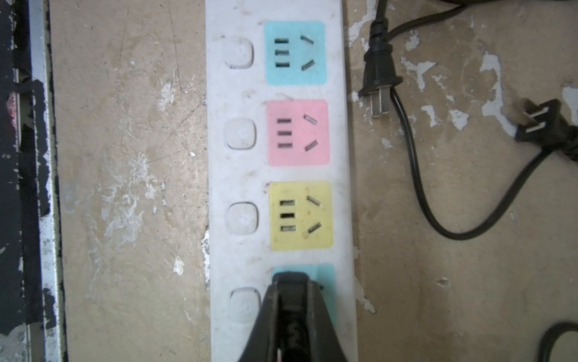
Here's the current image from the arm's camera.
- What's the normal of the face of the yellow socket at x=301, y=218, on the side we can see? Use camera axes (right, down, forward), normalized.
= [0.07, -0.08, -0.99]
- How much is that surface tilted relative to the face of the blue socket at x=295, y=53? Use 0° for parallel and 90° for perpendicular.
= 3 degrees.
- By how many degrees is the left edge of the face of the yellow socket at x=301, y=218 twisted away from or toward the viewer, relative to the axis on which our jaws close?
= 4 degrees toward.
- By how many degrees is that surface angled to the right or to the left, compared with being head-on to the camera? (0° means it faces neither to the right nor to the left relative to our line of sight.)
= 8 degrees right.
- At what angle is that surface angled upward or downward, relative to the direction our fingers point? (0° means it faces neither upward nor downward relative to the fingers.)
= 31 degrees up.
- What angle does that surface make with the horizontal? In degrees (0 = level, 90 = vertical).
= 2 degrees.
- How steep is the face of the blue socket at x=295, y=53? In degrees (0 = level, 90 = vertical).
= 4 degrees.
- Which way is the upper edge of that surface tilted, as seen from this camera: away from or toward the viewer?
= Away.
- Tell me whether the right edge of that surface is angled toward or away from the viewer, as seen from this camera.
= Away.
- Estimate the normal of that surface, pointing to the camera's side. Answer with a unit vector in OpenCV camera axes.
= [0.10, -0.11, -0.99]
